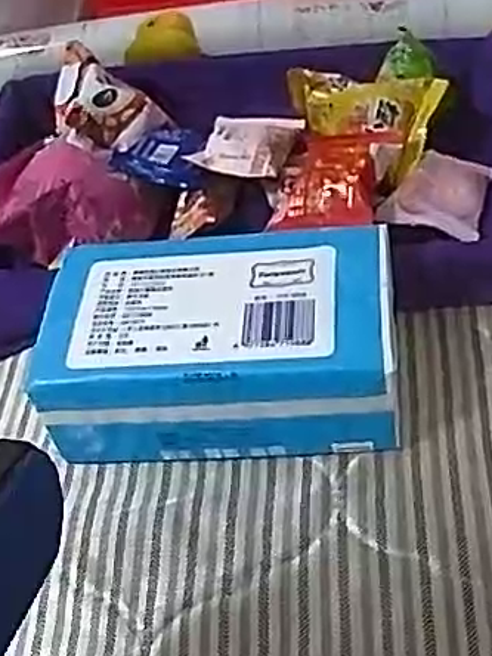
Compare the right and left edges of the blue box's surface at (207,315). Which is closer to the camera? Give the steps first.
Normal (right, down, forward): x=-0.19, y=-0.66, z=-0.73
Result: the right edge
